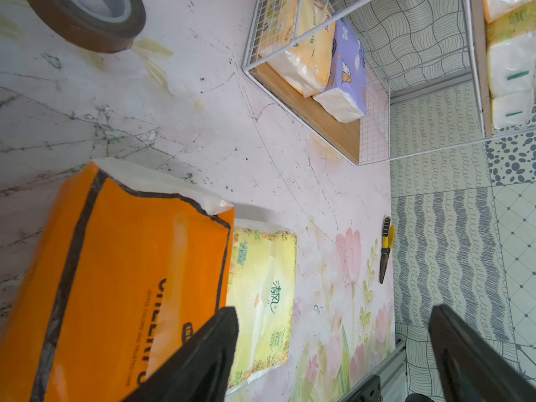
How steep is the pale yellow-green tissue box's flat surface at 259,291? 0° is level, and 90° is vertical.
6 deg.
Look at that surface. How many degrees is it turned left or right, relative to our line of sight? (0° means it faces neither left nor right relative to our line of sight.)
Right by 44 deg.
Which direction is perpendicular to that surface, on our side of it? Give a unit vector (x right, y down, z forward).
(0.68, 0.02, -0.73)
